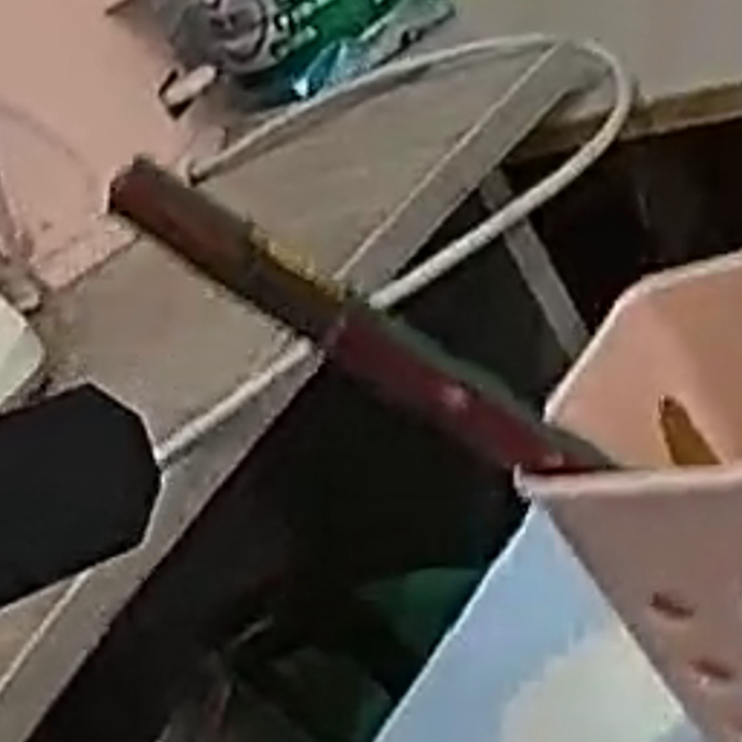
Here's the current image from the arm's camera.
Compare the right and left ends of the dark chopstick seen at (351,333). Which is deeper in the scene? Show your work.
Ends: left (115,175); right (593,486)
Axis, right to left (right, down, forward): [-0.83, -0.51, -0.24]
Result: the right end
